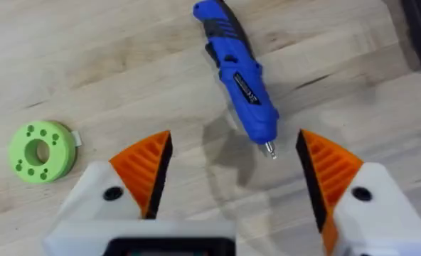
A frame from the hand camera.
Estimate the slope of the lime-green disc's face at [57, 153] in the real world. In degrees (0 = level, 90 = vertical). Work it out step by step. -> Normal (right, down, forward): x=-0.15, y=0.00, z=-0.99
Up: x=-0.14, y=0.00, z=-0.99
Result: 1°
